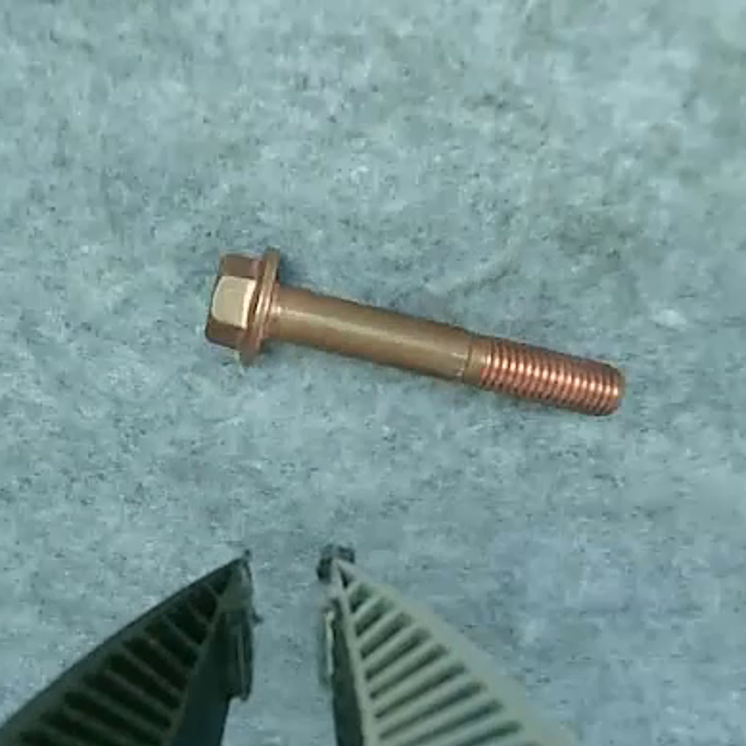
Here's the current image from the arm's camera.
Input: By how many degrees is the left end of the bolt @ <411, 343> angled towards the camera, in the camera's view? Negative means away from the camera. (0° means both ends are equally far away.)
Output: 16
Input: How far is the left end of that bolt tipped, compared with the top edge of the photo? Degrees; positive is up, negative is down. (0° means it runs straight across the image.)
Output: 14
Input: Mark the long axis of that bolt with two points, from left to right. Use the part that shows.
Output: <211, 294> and <623, 395>
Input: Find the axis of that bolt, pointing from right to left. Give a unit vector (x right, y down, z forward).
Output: [-0.95, -0.23, -0.23]
